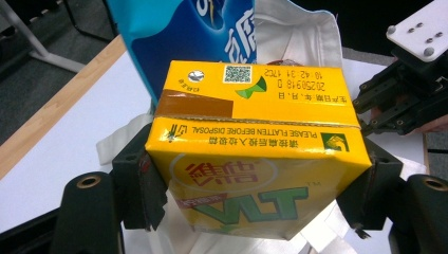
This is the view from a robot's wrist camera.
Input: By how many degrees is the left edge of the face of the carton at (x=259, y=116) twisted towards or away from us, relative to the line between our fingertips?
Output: 0 degrees.
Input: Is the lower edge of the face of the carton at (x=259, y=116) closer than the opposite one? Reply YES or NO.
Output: YES
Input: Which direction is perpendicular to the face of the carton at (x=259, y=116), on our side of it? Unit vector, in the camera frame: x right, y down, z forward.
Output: [0.00, -0.47, -0.88]
